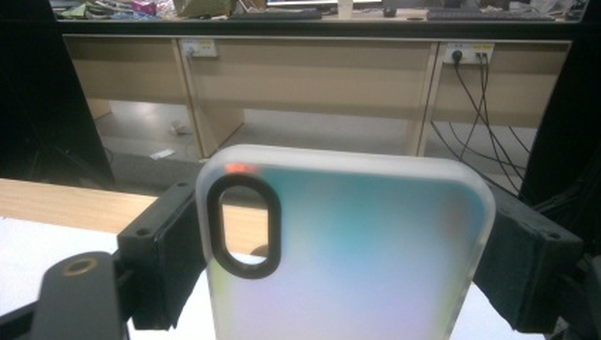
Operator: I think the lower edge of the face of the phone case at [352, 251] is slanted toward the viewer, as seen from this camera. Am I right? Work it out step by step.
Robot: Normal (right, down, forward): x=-0.07, y=0.38, z=-0.92
Result: no
